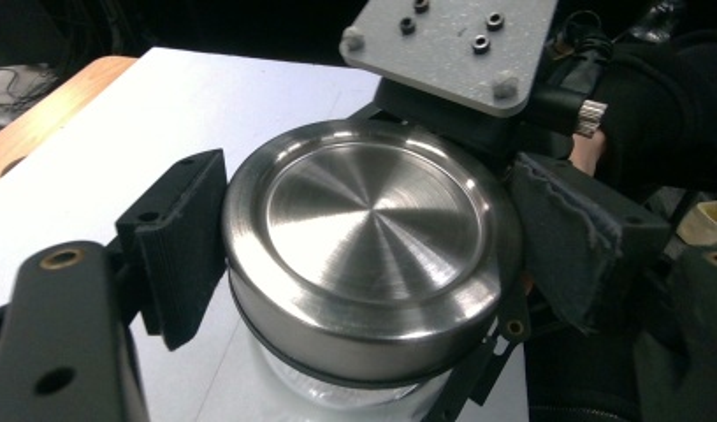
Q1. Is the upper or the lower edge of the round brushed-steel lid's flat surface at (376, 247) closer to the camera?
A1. the lower edge

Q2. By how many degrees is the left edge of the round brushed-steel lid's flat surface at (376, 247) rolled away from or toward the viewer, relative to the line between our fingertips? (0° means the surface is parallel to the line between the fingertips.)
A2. 4° toward the viewer

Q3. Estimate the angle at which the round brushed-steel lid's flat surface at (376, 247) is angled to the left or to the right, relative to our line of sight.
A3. 9° to the right

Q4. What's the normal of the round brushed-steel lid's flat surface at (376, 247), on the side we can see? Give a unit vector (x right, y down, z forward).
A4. x=0.09, y=-0.60, z=-0.79

